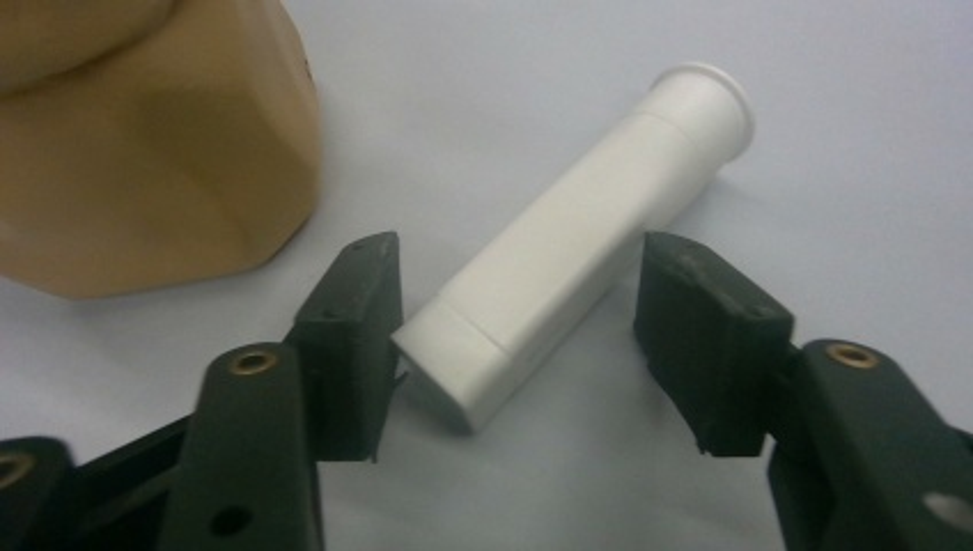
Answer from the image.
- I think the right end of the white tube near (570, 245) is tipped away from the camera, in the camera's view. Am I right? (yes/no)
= Yes
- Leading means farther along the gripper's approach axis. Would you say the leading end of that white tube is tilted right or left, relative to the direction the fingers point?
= Right
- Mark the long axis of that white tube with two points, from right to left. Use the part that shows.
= (734, 82) and (425, 390)
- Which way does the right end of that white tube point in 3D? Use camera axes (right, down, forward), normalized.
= x=0.70, y=-0.67, z=0.27
